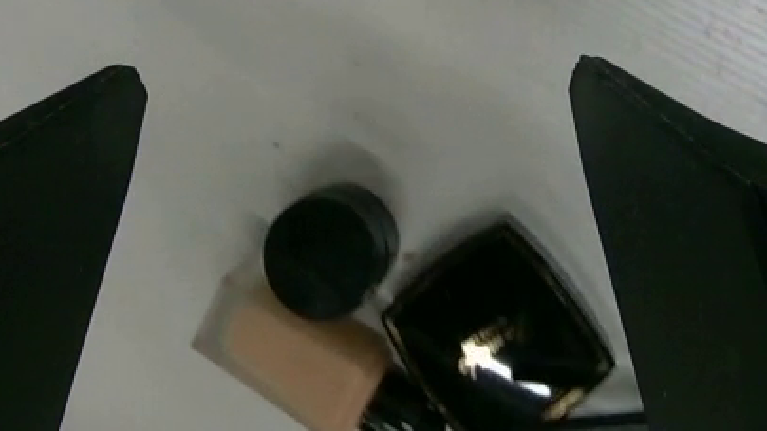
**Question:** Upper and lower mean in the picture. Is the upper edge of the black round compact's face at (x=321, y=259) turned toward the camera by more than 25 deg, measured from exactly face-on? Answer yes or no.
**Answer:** no

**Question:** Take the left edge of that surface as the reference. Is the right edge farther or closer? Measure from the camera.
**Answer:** closer

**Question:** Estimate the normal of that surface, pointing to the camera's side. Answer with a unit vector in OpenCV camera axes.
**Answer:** x=-0.22, y=0.22, z=-0.95

